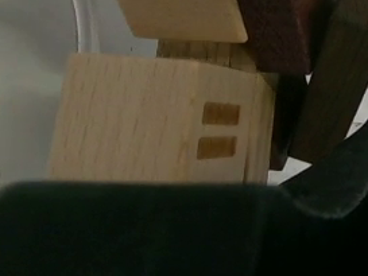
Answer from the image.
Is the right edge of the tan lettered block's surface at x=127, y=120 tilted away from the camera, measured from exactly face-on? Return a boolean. false
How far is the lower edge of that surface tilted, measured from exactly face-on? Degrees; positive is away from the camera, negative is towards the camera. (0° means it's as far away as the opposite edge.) 0
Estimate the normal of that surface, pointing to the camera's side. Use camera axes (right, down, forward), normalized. [-0.43, 0.03, -0.90]
